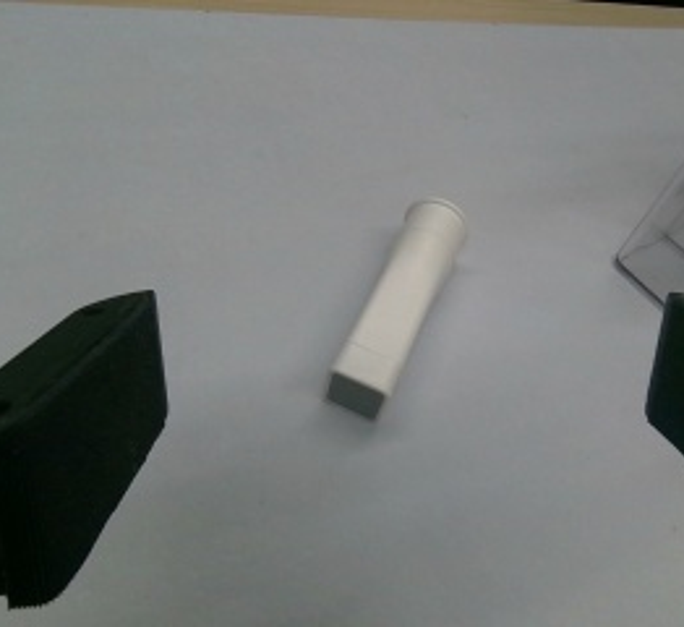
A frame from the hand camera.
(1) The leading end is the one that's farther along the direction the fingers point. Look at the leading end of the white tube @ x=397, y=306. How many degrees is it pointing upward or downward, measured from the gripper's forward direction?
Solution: Upward by 32 degrees
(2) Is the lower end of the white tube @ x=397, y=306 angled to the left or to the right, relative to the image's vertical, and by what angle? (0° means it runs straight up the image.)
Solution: To the left by 25 degrees
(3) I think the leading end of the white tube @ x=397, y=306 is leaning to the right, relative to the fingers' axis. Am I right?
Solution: Yes
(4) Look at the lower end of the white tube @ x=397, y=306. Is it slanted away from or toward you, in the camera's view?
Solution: Toward me
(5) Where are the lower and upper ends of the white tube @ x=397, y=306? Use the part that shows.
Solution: x=348, y=408 and x=447, y=202
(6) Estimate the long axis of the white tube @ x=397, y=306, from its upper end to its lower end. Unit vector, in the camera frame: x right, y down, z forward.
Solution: [-0.39, 0.71, -0.58]
